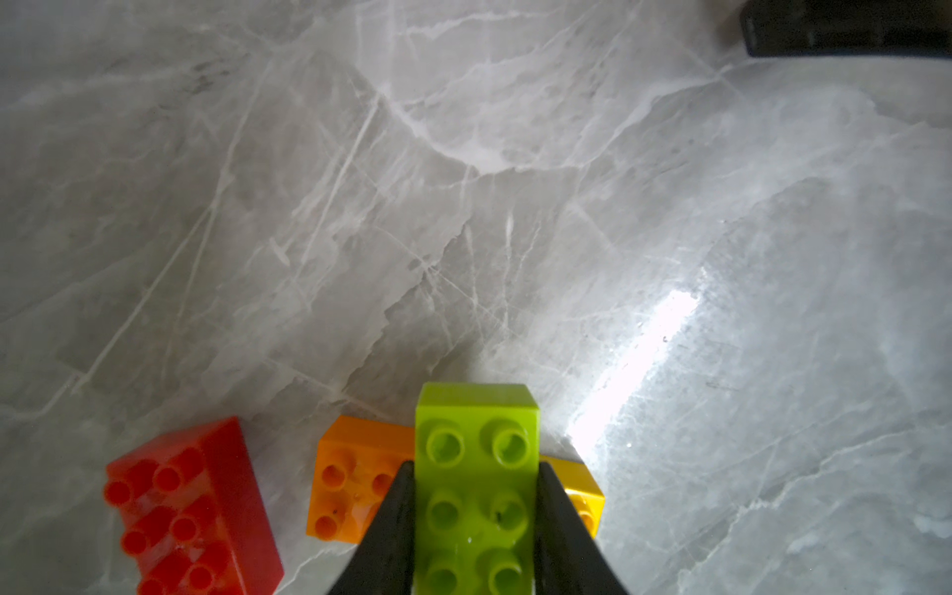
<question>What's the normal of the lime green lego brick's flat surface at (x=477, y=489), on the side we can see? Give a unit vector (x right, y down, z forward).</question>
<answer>x=0.02, y=-0.06, z=-1.00</answer>
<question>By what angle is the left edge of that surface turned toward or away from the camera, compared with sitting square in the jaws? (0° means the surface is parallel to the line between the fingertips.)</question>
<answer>Toward by 1 degree</answer>
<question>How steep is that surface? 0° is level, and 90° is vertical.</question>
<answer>8 degrees</answer>
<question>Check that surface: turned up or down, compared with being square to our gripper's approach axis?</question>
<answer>Up</answer>
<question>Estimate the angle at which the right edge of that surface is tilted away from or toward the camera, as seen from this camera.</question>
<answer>Away by 2 degrees</answer>
